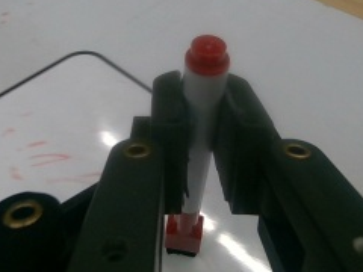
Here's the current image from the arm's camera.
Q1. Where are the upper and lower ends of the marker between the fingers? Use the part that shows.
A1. 210,35 and 187,254

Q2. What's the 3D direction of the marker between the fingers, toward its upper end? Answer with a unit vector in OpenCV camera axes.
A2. [0.05, -0.78, -0.62]

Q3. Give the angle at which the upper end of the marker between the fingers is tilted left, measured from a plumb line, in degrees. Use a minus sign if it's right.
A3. 6

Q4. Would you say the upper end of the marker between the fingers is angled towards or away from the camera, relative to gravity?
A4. Away

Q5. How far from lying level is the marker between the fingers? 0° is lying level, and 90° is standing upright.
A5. 74 degrees

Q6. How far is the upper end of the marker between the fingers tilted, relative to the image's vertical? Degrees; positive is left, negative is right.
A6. -6

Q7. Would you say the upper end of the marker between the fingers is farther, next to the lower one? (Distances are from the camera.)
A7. No

